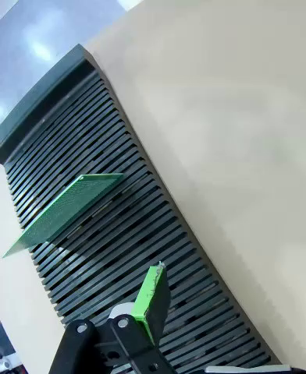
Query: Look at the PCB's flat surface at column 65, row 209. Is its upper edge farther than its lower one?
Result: No
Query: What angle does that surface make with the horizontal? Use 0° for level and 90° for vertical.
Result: 79 deg
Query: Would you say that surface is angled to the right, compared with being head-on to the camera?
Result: Yes
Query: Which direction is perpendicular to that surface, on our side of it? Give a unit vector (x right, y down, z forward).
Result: (0.53, 0.83, -0.17)
